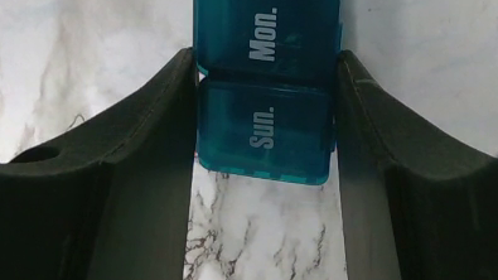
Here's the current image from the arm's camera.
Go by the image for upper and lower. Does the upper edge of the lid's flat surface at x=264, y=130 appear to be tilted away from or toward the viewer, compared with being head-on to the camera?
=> Toward
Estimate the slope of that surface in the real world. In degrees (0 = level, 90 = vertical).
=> 4°
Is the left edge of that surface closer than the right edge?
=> No
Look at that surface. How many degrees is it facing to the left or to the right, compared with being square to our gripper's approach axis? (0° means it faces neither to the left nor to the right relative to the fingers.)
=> Left by 11°
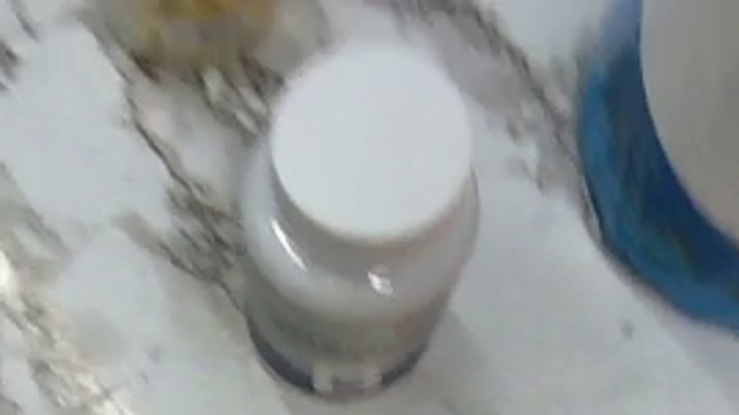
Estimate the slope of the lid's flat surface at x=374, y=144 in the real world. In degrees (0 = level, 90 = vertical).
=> 1°
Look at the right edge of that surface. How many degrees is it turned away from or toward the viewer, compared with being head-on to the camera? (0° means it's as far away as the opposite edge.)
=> Away by 5°
